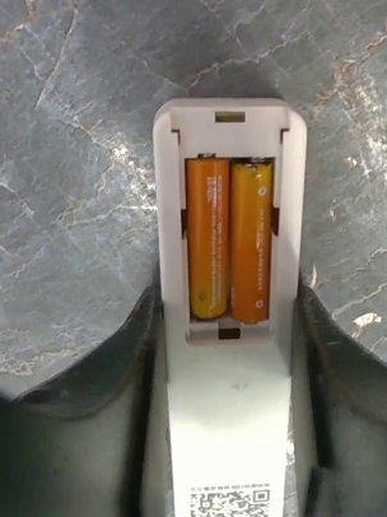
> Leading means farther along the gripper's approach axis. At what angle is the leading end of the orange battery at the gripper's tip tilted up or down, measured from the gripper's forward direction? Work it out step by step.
Ends: upper (209, 158); lower (206, 318)
Axis, lower to upper (right, down, forward): [0.00, -0.91, -0.42]
Fingers: [0.06, -0.79, 0.61]
Result: 63 deg up
